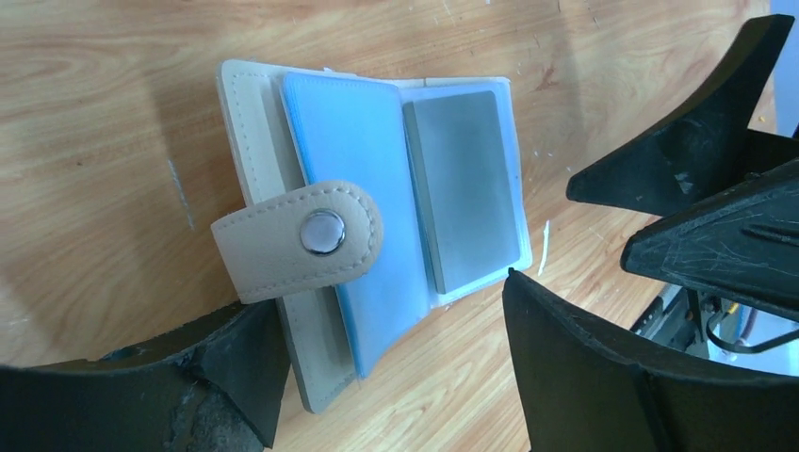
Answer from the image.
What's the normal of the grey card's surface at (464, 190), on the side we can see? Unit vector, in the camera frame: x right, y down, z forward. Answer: x=0.55, y=0.04, z=-0.83
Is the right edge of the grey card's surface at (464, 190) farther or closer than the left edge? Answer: Farther.
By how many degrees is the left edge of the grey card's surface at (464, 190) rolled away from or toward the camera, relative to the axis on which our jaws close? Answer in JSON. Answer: {"direction": "toward", "degrees": 34}
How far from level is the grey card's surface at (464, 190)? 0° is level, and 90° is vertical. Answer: 2°.
